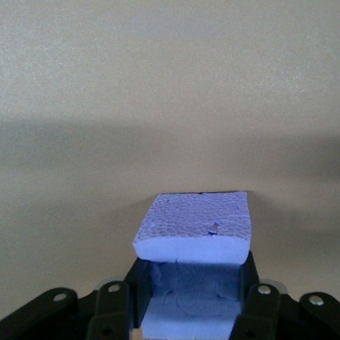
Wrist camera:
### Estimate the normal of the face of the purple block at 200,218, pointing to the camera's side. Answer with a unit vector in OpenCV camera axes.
[-0.05, -0.96, -0.28]

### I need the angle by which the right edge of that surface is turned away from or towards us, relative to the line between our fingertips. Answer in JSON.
{"direction": "none", "degrees": 0}

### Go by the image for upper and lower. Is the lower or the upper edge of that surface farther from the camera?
Upper

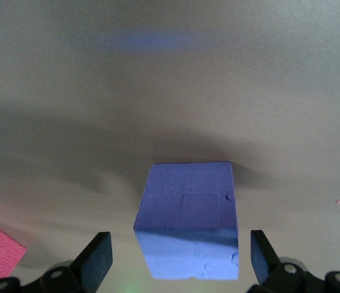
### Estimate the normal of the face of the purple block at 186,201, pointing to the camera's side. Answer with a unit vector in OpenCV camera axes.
[-0.13, -0.83, -0.54]

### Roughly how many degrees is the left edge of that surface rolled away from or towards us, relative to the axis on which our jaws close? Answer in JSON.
{"direction": "away", "degrees": 3}

